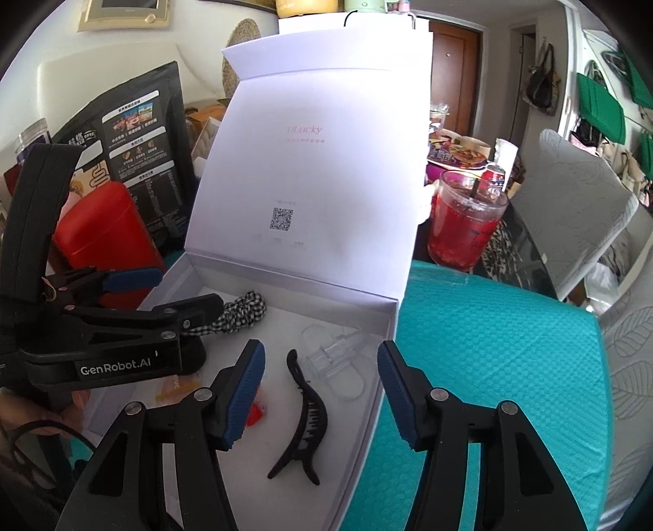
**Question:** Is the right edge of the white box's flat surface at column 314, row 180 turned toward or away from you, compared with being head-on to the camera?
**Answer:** toward me

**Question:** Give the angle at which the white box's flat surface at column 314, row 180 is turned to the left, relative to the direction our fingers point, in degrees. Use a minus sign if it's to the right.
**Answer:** 16

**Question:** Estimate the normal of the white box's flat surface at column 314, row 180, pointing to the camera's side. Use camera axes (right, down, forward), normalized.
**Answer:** [-0.25, -0.05, -0.97]

